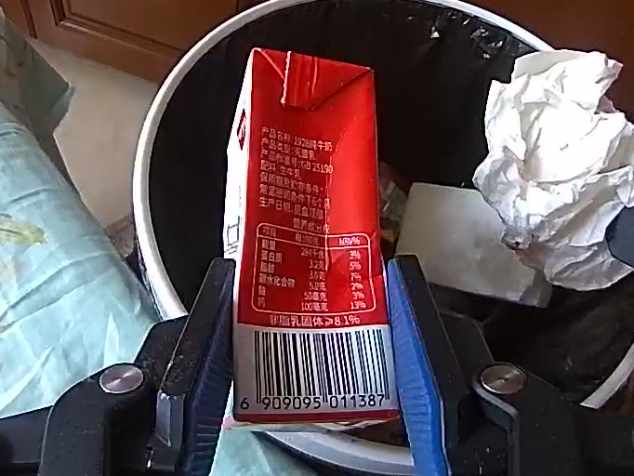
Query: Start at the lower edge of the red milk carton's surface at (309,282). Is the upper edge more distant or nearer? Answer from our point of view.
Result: more distant
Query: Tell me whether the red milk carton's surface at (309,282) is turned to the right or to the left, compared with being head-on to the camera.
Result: right
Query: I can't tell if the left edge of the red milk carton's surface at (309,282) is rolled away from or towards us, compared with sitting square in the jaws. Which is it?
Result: towards
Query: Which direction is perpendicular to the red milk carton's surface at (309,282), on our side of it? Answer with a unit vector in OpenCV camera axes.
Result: [0.25, -0.36, -0.90]
